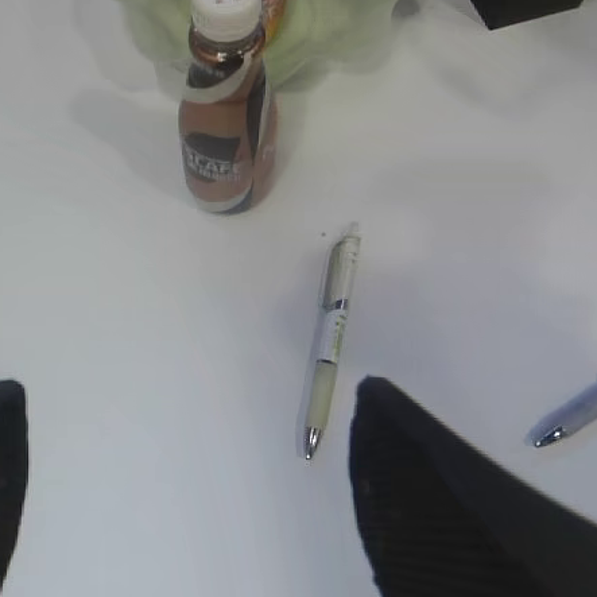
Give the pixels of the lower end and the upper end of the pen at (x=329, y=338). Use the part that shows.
(x=310, y=459) and (x=348, y=221)
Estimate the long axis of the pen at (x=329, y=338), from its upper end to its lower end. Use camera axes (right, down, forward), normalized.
(-0.17, 0.90, -0.39)
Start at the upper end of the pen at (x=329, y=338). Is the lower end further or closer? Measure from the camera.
closer
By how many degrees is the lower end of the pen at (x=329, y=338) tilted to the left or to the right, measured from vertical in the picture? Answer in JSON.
{"direction": "left", "degrees": 9}
